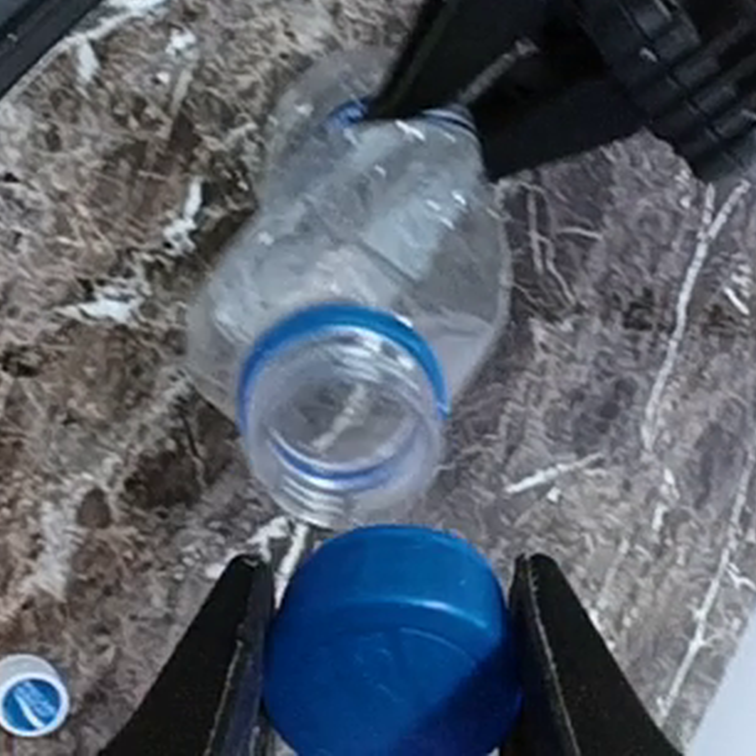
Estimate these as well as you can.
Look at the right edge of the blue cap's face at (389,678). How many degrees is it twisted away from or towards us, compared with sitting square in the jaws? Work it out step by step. Normal (right, down, forward): (-0.06, 0.21, -0.98)
Line between the fingertips: (1.00, 0.00, -0.02)
Result: towards by 2 degrees
